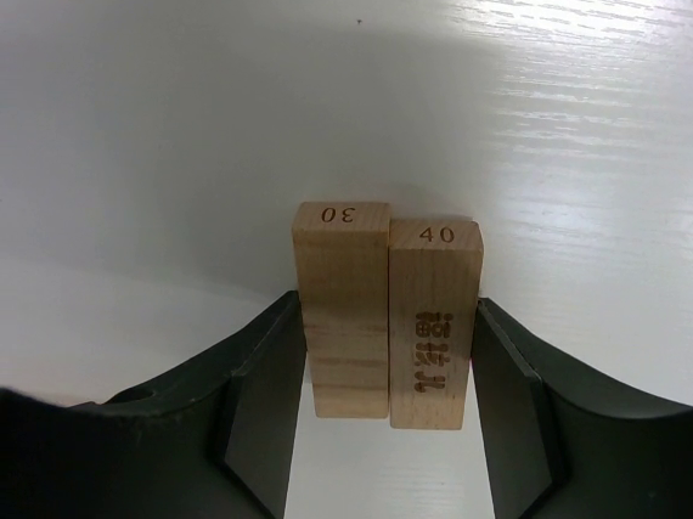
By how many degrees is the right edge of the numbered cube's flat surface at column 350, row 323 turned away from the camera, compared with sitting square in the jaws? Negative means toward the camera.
-2

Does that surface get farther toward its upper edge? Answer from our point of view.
no

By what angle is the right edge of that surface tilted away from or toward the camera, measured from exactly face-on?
7 deg toward the camera

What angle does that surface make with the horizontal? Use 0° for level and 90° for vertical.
3 deg

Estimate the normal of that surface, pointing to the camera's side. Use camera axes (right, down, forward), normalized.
x=-0.11, y=0.57, z=-0.81

